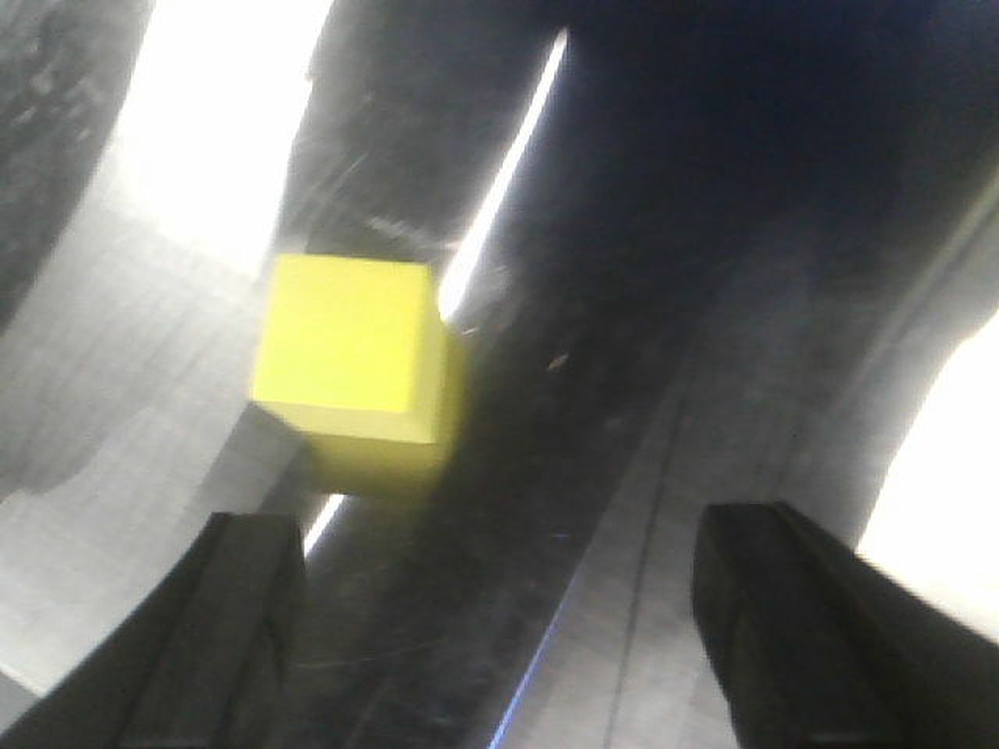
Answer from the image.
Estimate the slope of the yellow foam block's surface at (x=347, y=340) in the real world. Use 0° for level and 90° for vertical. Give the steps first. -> Normal (right, down, forward): (-0.03, -0.32, -0.95)
Up: (-0.03, -0.30, -0.95)
Result: 1 degree.
